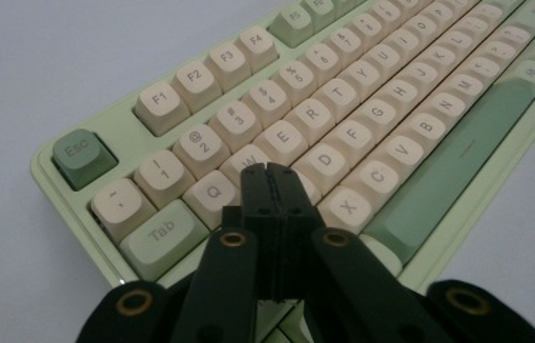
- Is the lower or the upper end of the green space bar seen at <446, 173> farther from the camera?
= The upper end.
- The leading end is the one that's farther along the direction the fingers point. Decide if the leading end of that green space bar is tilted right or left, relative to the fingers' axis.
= Right.
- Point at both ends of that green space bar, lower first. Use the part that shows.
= <382, 247> and <526, 81>
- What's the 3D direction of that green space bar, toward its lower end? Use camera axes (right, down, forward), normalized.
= [-0.70, 0.57, -0.43]
